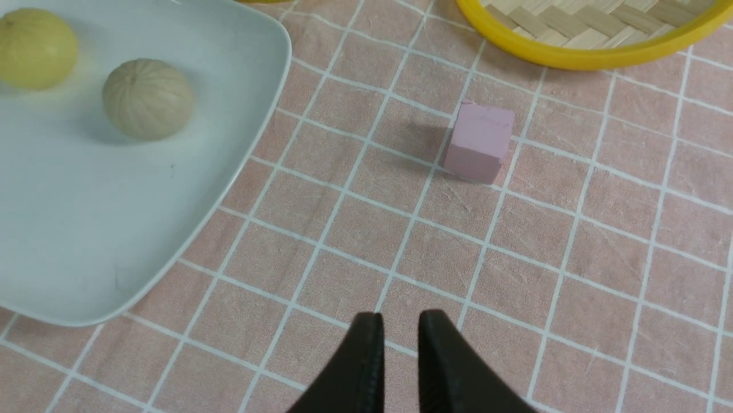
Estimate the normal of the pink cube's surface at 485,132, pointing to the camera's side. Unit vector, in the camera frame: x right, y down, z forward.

x=0.01, y=-0.42, z=-0.91

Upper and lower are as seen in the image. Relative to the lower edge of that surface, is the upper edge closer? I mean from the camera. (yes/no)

No.

